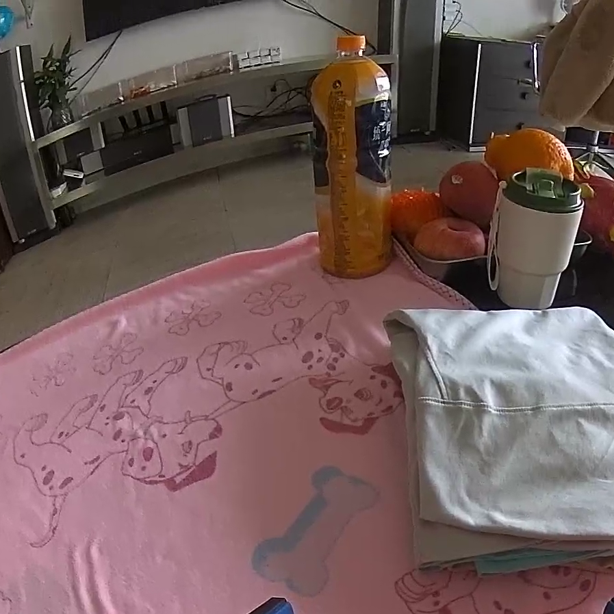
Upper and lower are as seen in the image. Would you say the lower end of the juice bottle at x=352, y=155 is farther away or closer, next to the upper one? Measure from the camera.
Farther away
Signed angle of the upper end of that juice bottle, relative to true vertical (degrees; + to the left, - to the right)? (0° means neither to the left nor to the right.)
2
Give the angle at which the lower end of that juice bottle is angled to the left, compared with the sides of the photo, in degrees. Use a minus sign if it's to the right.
-2
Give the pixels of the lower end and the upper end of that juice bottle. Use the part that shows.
x=359, y=278 and x=349, y=34
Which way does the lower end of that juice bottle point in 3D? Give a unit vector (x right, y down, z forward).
[0.15, 0.86, 0.49]
